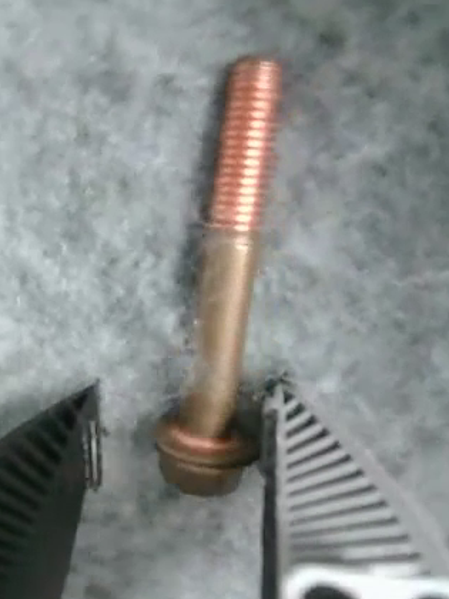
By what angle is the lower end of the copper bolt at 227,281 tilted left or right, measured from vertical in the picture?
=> 9 degrees left
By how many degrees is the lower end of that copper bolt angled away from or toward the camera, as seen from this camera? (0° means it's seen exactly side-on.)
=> 16 degrees away
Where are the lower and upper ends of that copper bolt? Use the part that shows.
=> 195,494 and 261,58
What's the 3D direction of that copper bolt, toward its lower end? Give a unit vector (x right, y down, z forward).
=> [-0.14, 0.95, 0.28]
